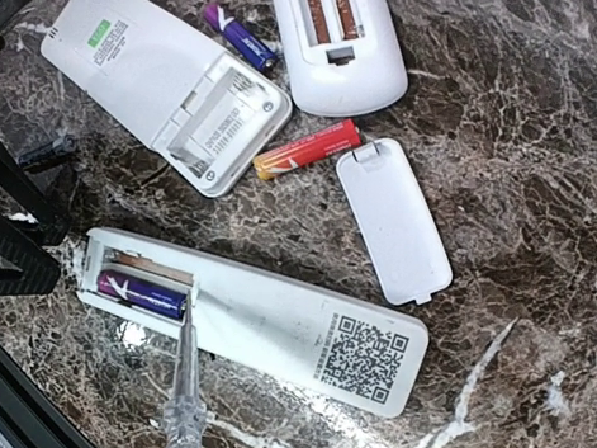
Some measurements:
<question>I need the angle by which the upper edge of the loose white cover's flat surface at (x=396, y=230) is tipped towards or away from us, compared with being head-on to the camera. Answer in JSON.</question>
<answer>{"direction": "away", "degrees": 1}</answer>
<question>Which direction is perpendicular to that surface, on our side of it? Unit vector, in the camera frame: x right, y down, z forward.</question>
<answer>(-0.22, -0.03, -0.97)</answer>
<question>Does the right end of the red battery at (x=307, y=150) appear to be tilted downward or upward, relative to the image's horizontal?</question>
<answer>Up</answer>
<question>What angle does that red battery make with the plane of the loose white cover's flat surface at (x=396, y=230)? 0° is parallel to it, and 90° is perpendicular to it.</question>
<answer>1°</answer>
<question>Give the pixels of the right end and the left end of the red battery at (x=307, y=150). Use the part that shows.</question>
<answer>(x=359, y=131) and (x=255, y=171)</answer>
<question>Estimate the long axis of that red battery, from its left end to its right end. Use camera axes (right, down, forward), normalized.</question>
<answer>(0.93, -0.33, -0.19)</answer>
